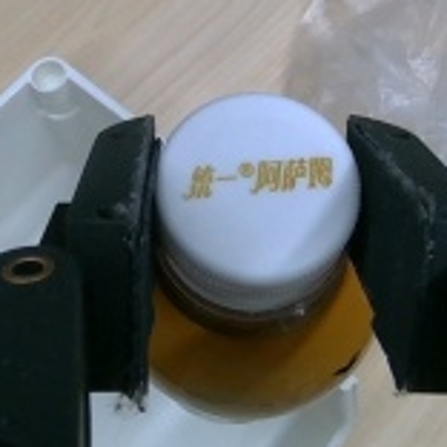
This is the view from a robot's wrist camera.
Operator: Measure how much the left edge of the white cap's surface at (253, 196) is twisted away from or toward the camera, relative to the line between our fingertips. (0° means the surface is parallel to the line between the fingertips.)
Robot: 1 degree toward the camera.
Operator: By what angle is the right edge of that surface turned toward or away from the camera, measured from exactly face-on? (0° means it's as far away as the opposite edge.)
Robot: 6 degrees away from the camera.
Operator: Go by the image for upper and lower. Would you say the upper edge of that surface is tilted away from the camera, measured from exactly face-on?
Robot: Yes.
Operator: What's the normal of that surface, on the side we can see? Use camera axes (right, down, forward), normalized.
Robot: [0.05, -0.40, -0.92]
